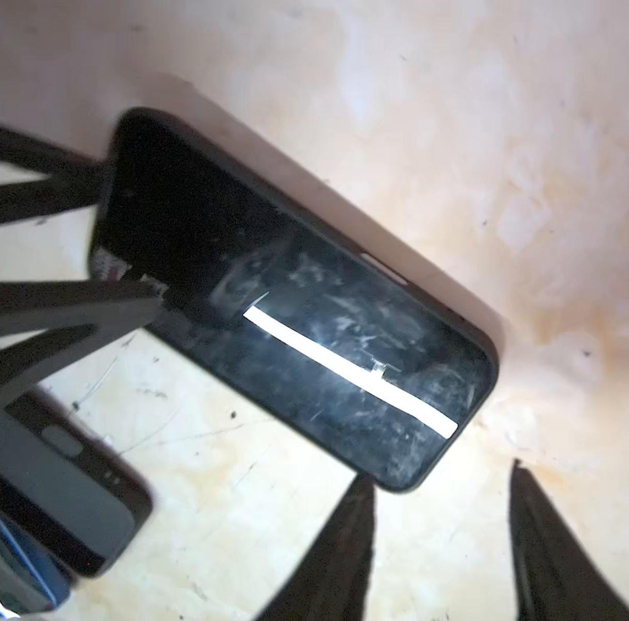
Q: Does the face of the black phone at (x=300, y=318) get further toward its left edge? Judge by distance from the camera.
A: yep
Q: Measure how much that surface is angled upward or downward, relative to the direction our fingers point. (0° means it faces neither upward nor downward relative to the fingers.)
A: 11° up
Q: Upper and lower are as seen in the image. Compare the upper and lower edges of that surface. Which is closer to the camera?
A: upper
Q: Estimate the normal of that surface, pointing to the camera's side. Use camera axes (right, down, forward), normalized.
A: x=-0.45, y=0.28, z=-0.85
